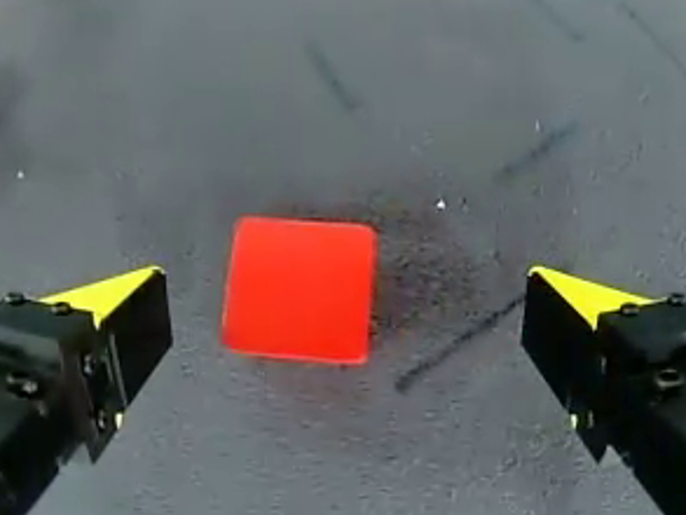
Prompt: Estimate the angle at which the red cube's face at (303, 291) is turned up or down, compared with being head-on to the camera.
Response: up by 8 degrees

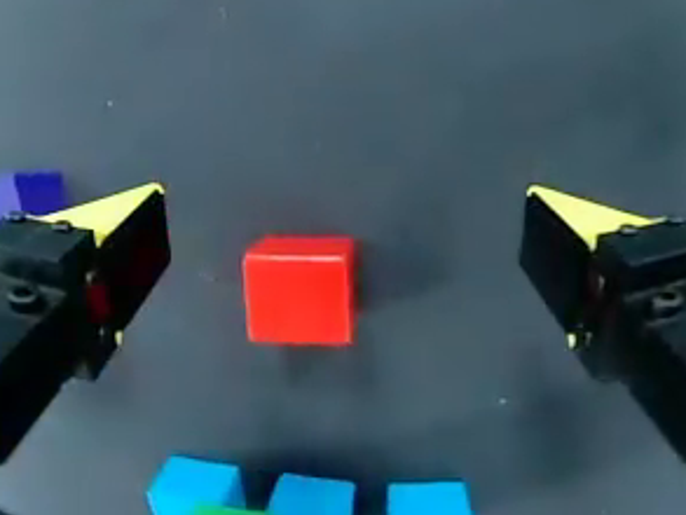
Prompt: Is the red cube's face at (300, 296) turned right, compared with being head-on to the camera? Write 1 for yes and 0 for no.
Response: 0

